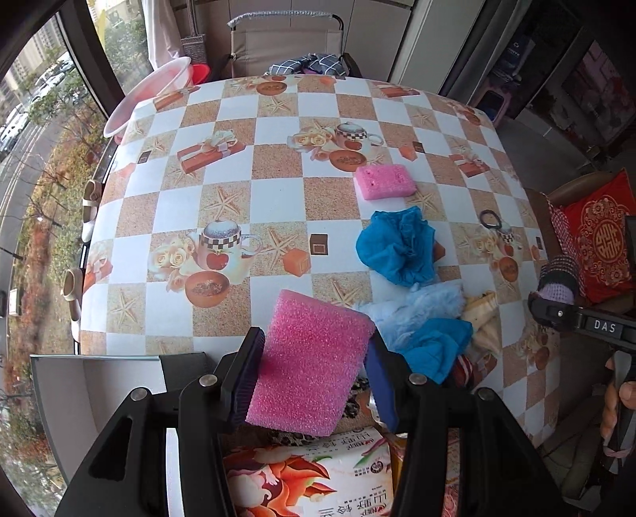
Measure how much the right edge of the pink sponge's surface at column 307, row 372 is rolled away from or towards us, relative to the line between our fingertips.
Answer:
away from us by 5°
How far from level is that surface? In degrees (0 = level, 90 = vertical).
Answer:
13°
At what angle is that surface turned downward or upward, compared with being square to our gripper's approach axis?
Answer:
upward by 17°
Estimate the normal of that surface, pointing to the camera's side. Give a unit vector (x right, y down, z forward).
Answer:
x=0.12, y=-0.09, z=-0.99
